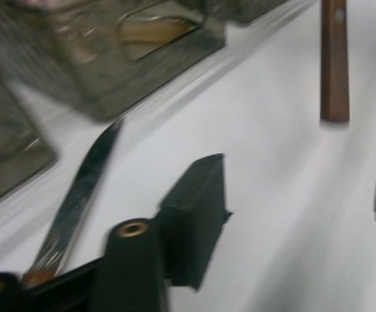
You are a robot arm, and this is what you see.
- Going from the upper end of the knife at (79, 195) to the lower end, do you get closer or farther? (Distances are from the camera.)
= closer
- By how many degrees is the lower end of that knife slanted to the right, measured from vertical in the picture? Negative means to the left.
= -25
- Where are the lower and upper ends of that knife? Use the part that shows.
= (35, 288) and (116, 117)
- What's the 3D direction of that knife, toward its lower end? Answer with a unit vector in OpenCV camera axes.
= x=-0.12, y=0.72, z=-0.68
